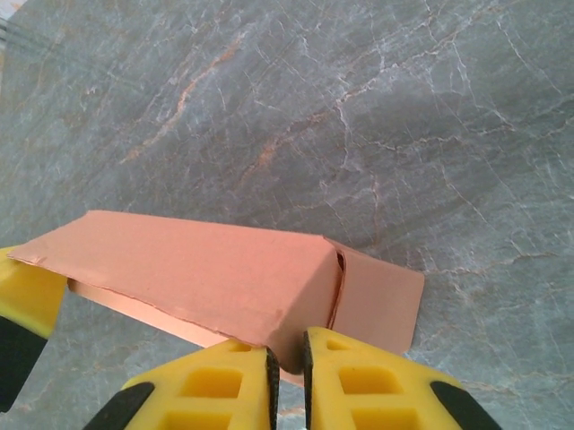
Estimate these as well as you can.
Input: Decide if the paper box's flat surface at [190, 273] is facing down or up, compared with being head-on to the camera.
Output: up
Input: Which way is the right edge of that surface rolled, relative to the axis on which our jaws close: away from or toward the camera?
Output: toward the camera
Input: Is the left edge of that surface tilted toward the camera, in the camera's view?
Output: no
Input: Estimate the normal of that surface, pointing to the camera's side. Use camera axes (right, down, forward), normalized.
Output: [-0.27, -0.81, -0.51]
